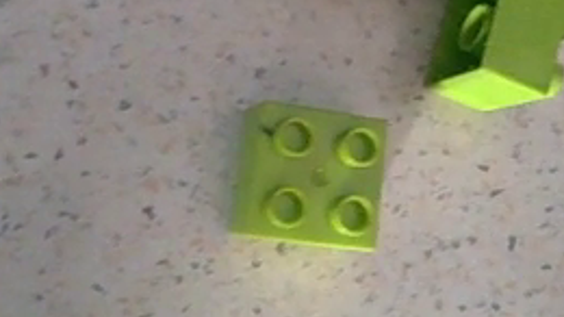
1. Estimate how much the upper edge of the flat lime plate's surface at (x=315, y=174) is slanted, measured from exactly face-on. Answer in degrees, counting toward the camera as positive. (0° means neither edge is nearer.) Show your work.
Normal (right, down, forward): [0.23, -0.06, -0.97]
Result: -3
